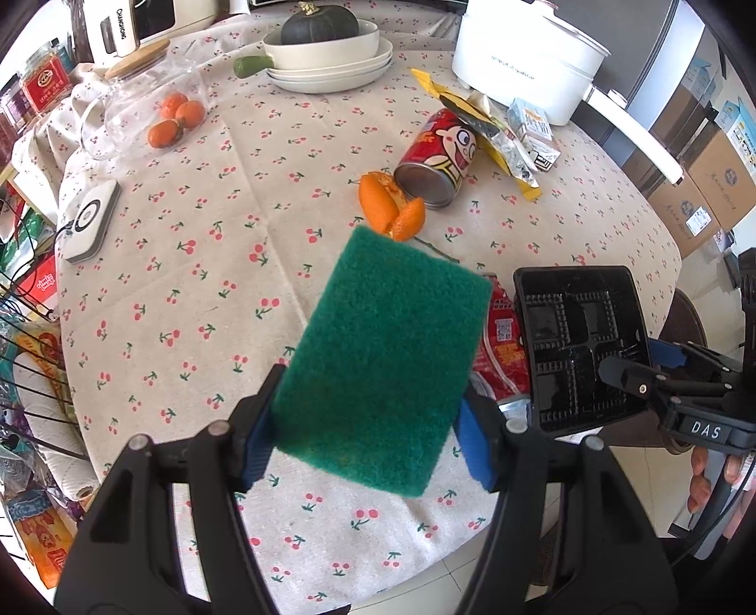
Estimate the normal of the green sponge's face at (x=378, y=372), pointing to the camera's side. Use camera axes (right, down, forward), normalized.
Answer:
[0.11, -0.24, -0.96]
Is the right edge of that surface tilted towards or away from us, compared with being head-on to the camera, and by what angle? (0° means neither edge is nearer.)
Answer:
6° away
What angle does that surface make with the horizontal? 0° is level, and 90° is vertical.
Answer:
7°
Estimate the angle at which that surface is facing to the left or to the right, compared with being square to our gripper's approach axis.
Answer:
4° right
